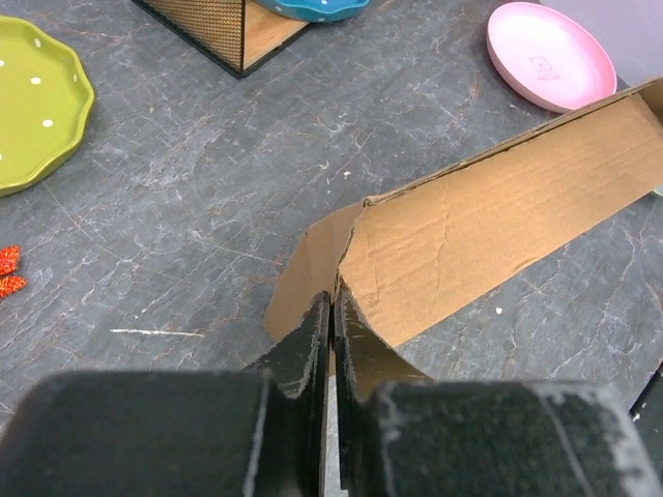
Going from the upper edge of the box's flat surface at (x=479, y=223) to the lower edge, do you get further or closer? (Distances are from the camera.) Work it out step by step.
Normal (right, down, forward): [0.20, -0.41, -0.89]
Result: closer
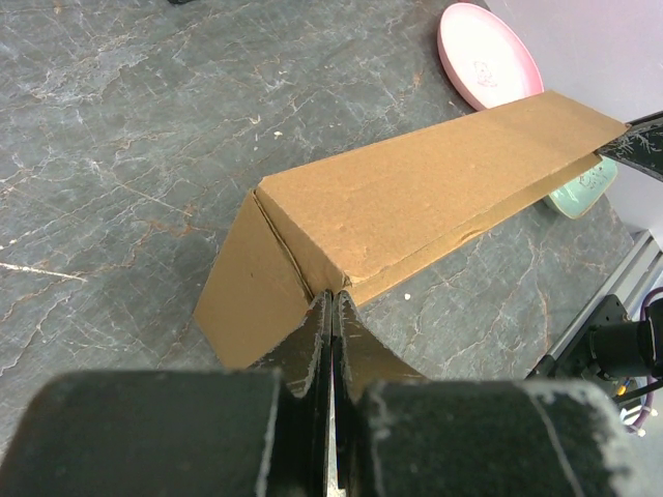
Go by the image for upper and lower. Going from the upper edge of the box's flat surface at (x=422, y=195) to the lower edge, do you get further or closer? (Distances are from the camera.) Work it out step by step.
Normal (right, down, forward): [0.17, -0.66, -0.73]
Result: closer
